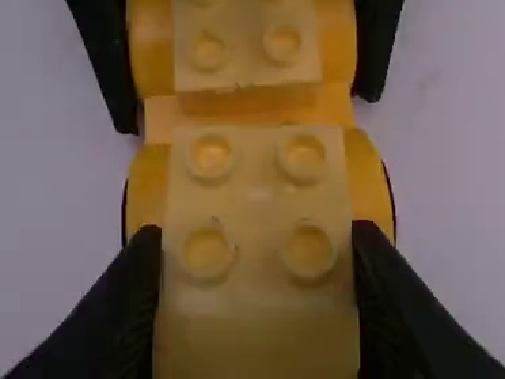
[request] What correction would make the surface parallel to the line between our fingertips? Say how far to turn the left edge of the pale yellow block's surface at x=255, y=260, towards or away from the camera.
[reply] Turn it 1 deg away from the camera
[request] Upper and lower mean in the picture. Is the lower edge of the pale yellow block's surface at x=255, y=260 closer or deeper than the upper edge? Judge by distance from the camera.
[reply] Closer
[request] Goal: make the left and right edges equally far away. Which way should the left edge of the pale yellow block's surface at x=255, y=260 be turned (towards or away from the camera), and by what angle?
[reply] Turn it 1 deg towards the camera
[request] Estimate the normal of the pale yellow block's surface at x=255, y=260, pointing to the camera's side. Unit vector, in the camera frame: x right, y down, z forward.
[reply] (-0.02, -0.31, -0.95)
